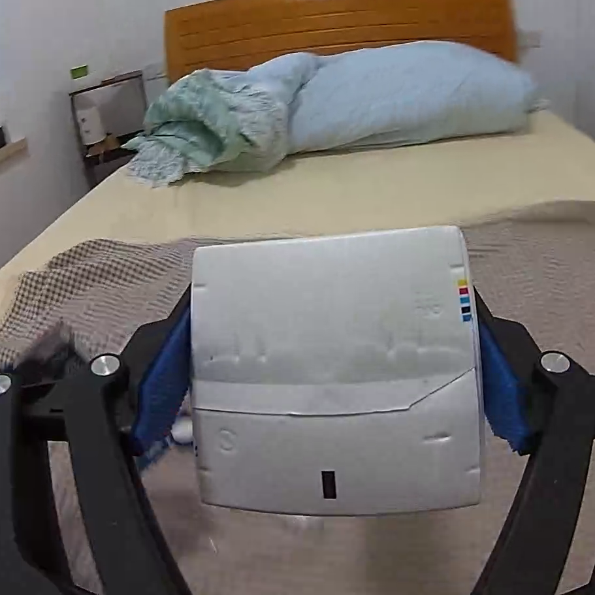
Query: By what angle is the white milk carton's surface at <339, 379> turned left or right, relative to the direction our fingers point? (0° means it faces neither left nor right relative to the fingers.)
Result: 10° left
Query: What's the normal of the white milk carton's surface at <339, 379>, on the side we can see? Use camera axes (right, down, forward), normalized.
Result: (-0.20, -0.21, -0.96)
